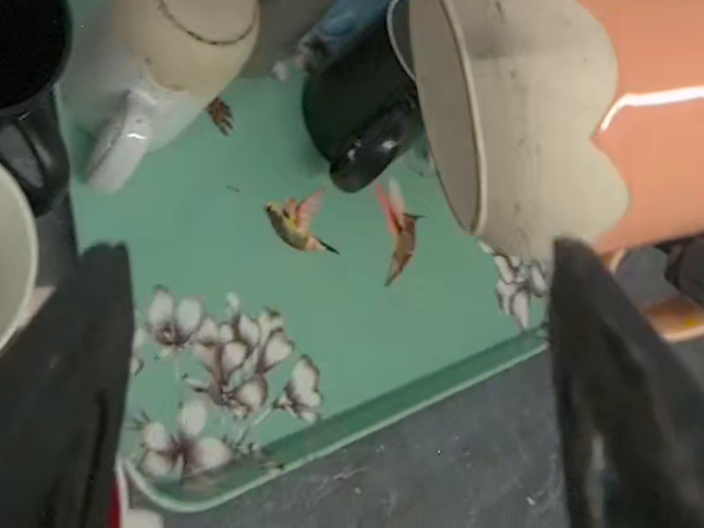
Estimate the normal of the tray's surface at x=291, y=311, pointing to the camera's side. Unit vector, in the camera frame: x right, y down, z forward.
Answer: [0.60, -0.35, -0.72]
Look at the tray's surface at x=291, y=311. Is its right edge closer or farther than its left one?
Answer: farther
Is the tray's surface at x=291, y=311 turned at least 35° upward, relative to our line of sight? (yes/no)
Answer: no
